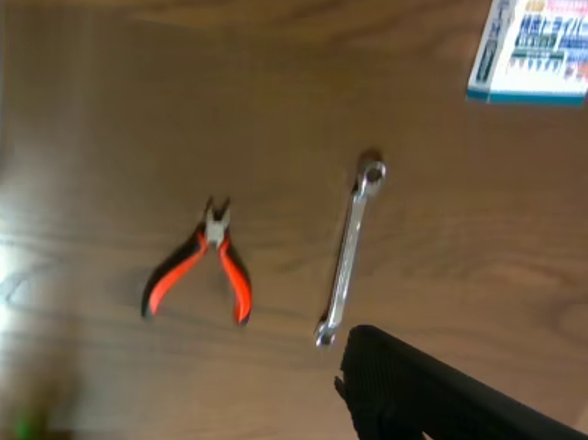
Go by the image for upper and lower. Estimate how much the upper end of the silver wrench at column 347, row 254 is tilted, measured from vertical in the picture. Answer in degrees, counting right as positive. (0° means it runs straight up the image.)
13
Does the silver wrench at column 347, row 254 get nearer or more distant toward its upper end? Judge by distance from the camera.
nearer
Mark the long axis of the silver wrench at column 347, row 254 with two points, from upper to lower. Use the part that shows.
column 369, row 159 and column 325, row 349
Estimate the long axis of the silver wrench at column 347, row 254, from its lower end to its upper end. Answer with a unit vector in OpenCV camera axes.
[0.17, -0.93, -0.32]
